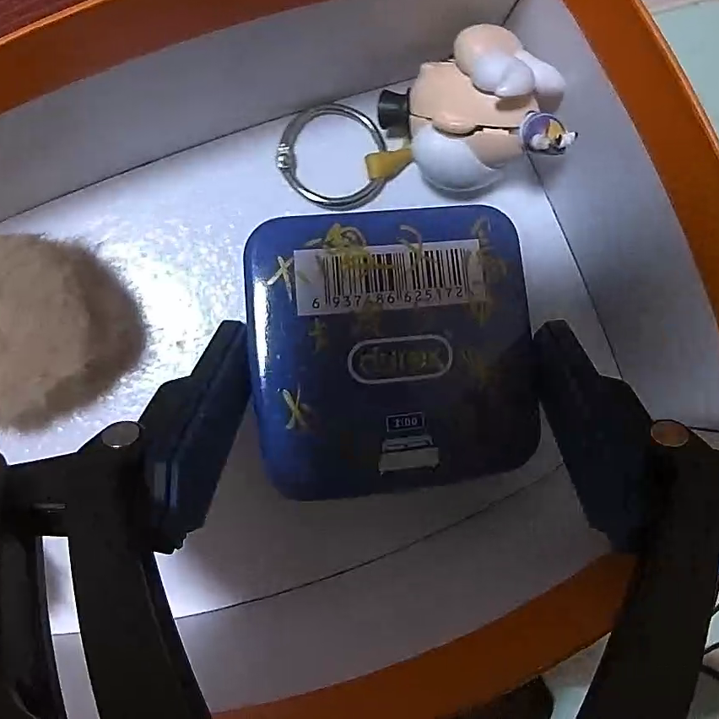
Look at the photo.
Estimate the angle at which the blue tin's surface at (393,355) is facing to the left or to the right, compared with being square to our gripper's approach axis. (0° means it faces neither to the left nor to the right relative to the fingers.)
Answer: 7° to the right
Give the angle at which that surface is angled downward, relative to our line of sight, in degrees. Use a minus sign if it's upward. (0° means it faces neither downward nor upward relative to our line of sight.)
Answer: -2
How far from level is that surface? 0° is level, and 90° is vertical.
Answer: 3°
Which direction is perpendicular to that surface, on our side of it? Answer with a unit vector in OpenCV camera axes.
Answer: (0.05, -0.02, -1.00)
